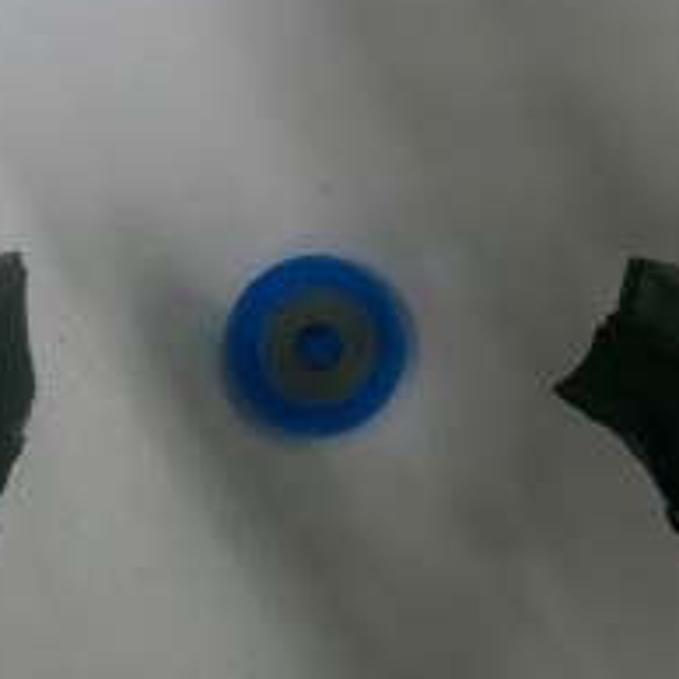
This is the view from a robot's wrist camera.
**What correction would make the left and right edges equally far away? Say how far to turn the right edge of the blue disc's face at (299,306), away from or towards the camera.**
turn it 2° towards the camera

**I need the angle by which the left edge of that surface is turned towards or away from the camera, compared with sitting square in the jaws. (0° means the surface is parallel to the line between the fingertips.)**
2° away from the camera

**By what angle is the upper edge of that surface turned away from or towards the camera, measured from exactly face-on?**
4° towards the camera

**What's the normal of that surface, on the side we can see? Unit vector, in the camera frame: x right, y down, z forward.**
[0.09, 0.12, -0.99]

